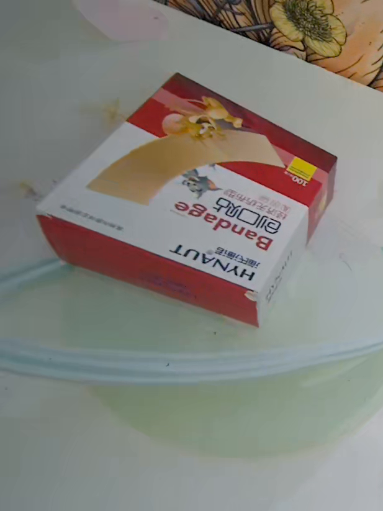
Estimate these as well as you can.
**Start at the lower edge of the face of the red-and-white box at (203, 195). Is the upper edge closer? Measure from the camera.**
No.

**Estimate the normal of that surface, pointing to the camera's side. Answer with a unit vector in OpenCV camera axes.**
[-0.07, -0.56, -0.83]

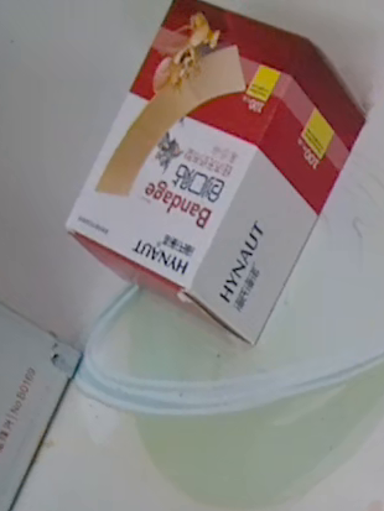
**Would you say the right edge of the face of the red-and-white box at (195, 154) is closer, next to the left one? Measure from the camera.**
Yes.

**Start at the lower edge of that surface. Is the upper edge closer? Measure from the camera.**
No.

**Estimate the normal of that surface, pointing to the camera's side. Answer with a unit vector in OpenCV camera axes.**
[-0.65, -0.50, -0.57]

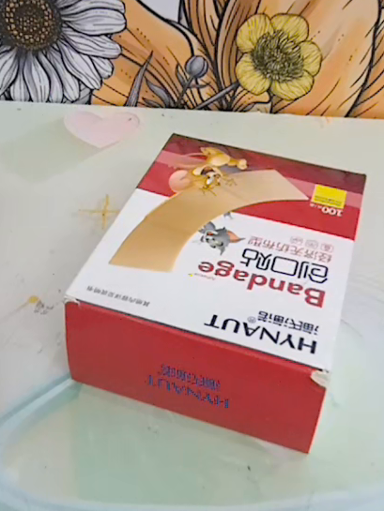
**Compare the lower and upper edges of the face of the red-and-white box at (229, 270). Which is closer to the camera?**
Lower.

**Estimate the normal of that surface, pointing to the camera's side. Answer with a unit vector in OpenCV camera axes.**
[0.05, -0.78, -0.62]

